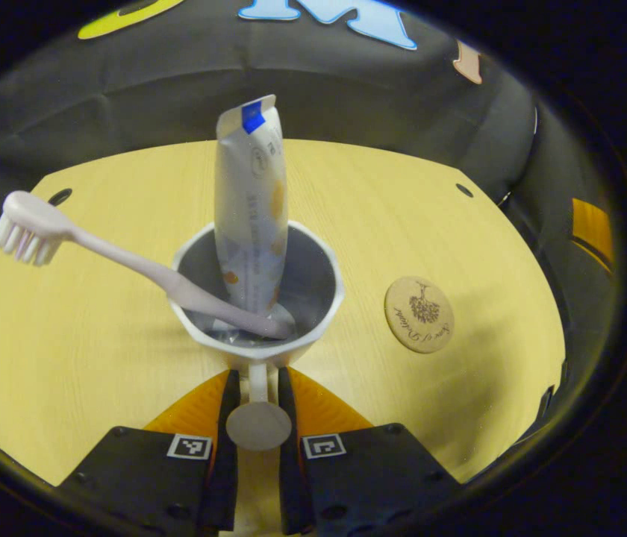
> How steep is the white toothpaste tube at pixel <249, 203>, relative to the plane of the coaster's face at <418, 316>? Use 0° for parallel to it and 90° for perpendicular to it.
72 deg
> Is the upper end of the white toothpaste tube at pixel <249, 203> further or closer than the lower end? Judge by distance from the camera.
closer
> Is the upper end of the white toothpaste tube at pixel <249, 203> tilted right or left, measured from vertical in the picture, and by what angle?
0 deg
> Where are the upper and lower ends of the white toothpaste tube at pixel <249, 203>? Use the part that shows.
<250, 94> and <250, 314>
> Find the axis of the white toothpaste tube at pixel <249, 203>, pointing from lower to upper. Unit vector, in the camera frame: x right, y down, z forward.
x=0.16, y=-0.79, z=-0.60
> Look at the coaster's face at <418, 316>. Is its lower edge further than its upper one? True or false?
false
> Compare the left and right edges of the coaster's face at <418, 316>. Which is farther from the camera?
the right edge
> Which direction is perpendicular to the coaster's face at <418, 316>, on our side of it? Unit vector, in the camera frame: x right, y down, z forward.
x=0.24, y=-0.55, z=-0.80
